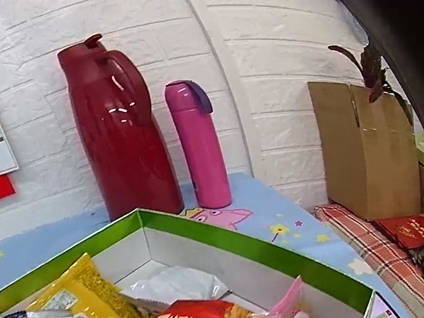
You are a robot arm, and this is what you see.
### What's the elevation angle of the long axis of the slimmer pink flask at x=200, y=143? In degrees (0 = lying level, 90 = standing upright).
88 degrees

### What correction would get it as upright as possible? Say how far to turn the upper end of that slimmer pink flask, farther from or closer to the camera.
turn it 1 degree farther from the camera

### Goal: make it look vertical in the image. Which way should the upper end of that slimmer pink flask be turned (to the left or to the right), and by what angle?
turn it 15 degrees to the right

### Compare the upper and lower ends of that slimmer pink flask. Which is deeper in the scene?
the lower end

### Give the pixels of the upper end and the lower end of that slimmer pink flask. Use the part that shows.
x=180, y=81 and x=214, y=208

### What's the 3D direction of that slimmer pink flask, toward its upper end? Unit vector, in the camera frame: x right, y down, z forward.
[-0.15, -0.95, -0.26]

